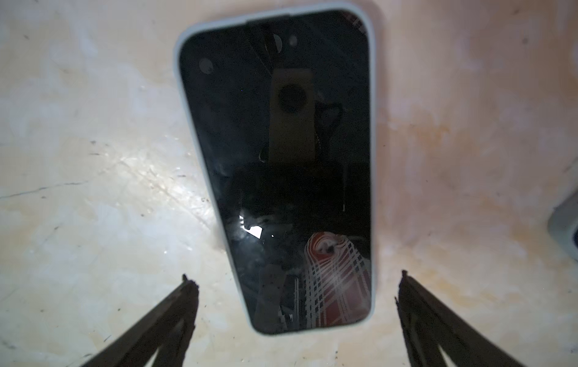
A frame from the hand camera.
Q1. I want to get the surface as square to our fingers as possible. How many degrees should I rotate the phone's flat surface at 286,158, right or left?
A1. turn it 2° left

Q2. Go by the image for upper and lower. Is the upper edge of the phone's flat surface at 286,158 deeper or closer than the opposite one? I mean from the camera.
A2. closer

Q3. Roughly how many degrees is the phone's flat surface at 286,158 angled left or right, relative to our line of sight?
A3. 0°

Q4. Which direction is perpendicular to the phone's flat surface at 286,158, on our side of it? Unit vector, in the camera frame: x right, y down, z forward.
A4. (0.00, 0.37, -0.93)

